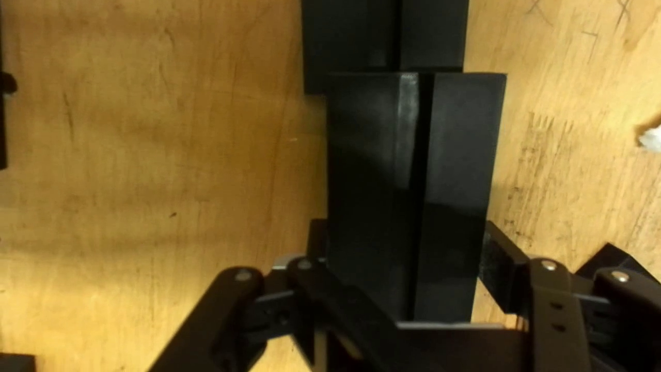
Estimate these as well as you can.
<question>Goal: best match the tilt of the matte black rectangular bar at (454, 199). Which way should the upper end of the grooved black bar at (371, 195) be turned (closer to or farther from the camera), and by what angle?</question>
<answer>0 deg.</answer>
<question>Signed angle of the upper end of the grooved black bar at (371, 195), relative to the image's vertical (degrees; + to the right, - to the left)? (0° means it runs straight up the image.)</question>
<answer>-2</answer>
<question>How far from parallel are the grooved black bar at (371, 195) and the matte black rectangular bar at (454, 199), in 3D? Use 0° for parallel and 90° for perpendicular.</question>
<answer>4 deg.</answer>
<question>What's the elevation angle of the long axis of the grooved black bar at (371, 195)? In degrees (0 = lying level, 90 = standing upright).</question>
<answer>0 deg.</answer>
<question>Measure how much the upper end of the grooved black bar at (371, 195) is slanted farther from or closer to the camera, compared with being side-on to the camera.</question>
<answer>21 deg closer to the camera.</answer>
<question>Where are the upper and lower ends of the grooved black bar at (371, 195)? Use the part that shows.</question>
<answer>(367, 72) and (375, 319)</answer>
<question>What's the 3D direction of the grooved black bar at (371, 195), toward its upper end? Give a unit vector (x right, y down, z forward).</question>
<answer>x=-0.06, y=-0.95, z=-0.29</answer>
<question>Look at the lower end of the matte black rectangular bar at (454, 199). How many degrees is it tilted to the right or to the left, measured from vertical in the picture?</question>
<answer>7 deg to the left.</answer>
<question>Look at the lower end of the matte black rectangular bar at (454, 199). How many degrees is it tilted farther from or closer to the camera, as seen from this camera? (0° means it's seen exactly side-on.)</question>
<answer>20 deg farther from the camera.</answer>
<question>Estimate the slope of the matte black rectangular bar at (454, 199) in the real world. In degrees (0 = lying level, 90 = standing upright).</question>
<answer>1 deg.</answer>
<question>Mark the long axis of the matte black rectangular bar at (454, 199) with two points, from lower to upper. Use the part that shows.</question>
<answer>(440, 325) and (468, 73)</answer>
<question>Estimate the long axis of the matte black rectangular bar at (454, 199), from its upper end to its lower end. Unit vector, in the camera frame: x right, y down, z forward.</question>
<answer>x=-0.01, y=0.95, z=0.30</answer>
